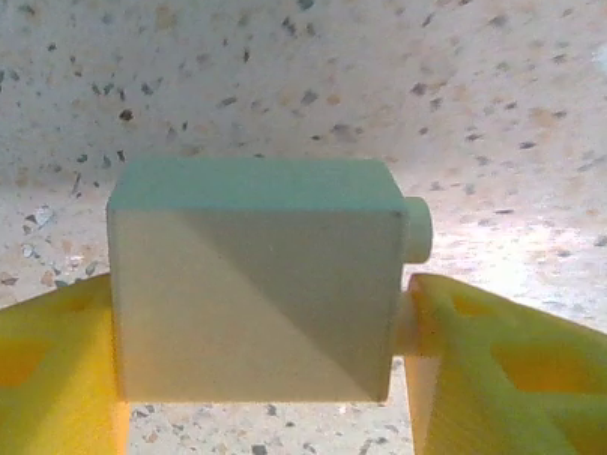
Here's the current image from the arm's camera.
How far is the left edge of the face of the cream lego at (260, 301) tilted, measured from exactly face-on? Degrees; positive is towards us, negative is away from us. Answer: 4
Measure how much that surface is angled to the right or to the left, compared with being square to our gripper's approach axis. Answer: Right by 4°.
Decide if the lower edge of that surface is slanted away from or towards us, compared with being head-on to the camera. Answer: Away.
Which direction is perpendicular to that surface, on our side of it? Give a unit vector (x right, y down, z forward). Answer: (0.12, 0.44, -0.89)
